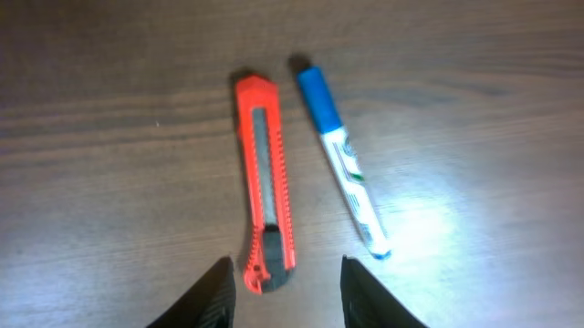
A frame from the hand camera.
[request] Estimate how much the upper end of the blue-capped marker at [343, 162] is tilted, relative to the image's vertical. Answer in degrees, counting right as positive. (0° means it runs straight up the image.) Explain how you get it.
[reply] Ends: upper [306, 69]; lower [381, 259]
Result: -22
